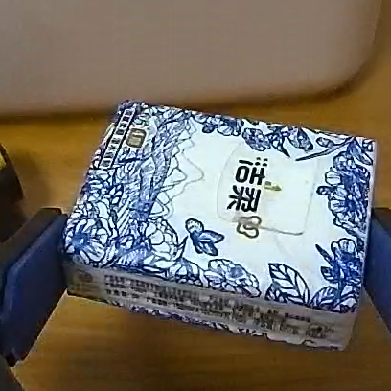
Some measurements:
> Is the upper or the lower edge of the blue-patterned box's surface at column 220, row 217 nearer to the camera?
Lower
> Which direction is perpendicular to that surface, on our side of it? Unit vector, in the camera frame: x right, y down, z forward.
x=-0.02, y=-0.55, z=-0.83
